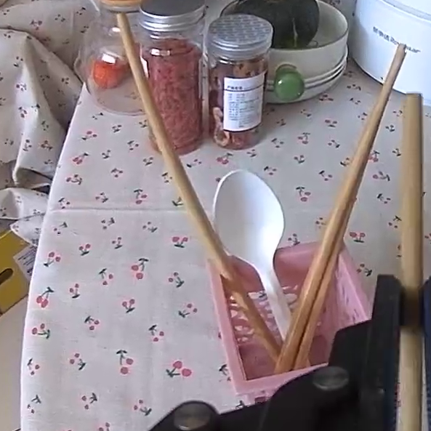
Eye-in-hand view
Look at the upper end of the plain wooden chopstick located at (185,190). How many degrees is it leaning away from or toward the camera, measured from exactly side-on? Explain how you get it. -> Ends: upper (117,13); lower (277,357)
Axis, lower to upper (right, down, forward): [-0.38, -0.78, -0.50]
Result: 30 degrees toward
